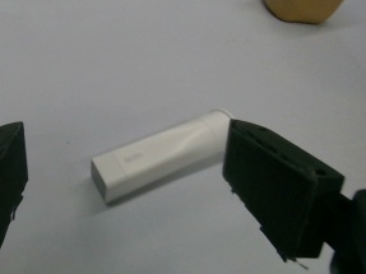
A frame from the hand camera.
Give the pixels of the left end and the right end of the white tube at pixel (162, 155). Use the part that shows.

(96, 185) and (233, 123)

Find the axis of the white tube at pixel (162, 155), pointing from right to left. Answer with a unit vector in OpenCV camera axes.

(-0.78, 0.36, -0.51)

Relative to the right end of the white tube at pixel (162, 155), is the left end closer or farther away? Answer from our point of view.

closer

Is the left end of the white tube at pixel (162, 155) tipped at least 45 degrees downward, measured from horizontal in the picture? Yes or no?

no

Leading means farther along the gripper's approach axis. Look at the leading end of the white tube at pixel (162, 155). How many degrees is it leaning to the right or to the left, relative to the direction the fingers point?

68 degrees right

